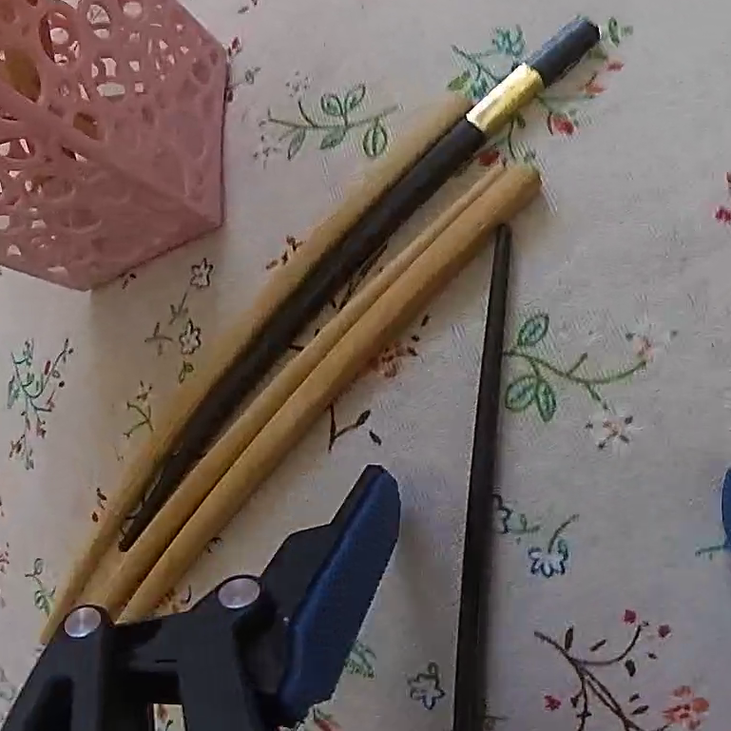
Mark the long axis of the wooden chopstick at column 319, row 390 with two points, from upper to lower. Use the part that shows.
column 535, row 171 and column 128, row 623
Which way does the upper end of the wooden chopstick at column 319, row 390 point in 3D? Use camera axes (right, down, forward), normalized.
[0.67, -0.70, -0.25]
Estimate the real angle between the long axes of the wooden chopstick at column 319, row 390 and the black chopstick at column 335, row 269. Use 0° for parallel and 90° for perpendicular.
1°
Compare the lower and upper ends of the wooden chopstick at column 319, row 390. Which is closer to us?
the upper end
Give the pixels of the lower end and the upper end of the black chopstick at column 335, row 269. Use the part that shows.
column 119, row 548 and column 595, row 24
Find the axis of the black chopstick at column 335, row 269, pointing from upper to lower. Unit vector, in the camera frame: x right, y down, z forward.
[-0.66, 0.70, 0.25]
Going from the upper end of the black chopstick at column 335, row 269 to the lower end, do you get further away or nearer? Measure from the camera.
further away
